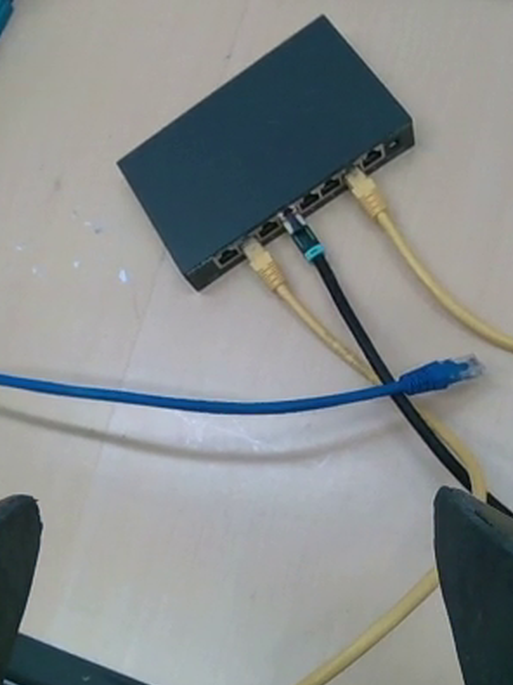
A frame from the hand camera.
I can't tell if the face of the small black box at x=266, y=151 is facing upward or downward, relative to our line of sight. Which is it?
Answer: Up
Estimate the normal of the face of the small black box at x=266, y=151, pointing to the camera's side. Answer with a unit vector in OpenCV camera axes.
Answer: [-0.28, -0.34, -0.90]
